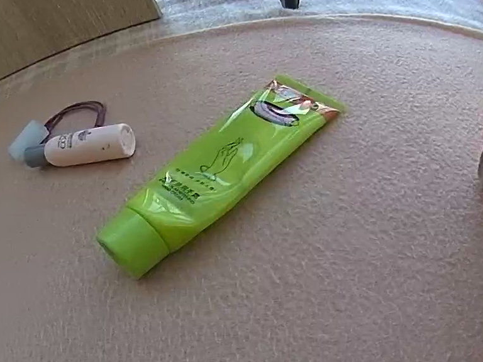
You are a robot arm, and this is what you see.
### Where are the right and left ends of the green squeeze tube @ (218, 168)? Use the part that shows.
(322, 82) and (115, 261)

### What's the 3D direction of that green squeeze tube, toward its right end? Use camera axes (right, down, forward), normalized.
(0.63, -0.58, 0.51)

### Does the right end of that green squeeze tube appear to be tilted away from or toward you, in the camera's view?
away from me

